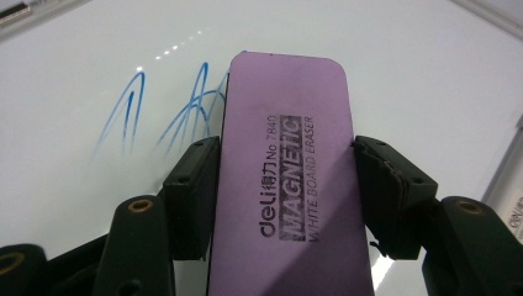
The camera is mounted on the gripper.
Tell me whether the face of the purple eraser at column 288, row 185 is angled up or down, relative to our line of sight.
up
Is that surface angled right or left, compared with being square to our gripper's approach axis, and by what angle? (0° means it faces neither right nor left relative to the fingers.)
right by 5 degrees
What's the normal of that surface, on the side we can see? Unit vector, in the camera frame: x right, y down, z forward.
(0.06, -0.40, -0.91)
